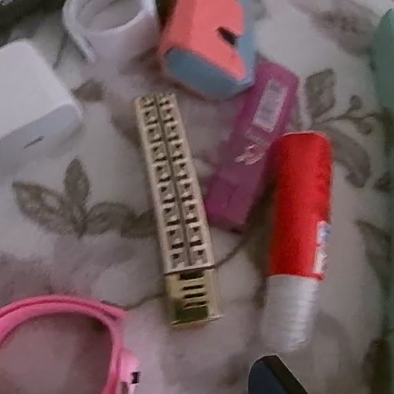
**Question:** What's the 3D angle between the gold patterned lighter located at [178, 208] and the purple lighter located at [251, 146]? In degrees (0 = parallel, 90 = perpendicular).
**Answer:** 35°

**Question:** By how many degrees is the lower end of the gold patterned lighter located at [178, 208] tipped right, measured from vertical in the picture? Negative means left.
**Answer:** 11

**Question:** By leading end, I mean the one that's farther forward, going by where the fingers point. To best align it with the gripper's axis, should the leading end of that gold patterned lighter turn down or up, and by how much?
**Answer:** turn it down by 61°

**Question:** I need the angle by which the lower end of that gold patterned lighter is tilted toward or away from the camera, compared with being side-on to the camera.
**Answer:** toward by 20°

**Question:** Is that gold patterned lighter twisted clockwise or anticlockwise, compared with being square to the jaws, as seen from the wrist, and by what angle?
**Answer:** anticlockwise by 7°

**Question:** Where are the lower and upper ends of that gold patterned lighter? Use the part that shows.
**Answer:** [197, 324] and [152, 94]

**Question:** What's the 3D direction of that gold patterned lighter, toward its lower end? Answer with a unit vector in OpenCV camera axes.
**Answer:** (0.19, 0.92, -0.33)

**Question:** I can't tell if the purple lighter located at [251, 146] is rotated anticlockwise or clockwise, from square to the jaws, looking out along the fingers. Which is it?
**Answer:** clockwise

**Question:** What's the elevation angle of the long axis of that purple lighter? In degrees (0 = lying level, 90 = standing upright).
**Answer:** 1°

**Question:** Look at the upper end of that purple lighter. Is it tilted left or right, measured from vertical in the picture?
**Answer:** right

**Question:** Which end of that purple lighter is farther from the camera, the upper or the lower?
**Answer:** upper

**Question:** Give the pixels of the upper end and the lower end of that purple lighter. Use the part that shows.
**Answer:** [281, 65] and [217, 226]

